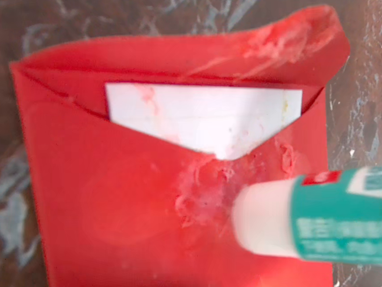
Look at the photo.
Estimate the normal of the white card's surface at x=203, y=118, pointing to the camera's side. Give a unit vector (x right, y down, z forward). x=0.54, y=-0.04, z=-0.84
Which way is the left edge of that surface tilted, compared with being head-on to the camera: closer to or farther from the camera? closer
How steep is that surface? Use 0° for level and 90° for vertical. 1°
